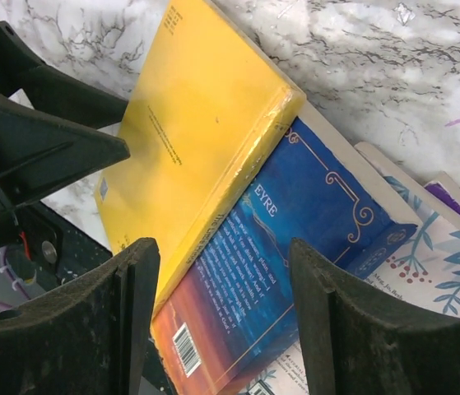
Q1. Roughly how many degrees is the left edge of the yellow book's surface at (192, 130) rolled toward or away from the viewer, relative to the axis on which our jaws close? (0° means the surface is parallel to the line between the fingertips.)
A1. away by 47°

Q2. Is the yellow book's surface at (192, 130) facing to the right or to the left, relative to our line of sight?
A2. left

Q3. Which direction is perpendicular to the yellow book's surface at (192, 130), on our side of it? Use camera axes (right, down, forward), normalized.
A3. x=-0.75, y=-0.02, z=-0.66

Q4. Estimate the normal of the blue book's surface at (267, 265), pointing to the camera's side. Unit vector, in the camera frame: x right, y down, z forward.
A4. x=-0.75, y=-0.03, z=-0.66

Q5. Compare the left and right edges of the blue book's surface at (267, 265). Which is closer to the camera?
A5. right

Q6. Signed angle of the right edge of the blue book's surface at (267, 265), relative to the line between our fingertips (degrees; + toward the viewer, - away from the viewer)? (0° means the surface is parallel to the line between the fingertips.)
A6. 47

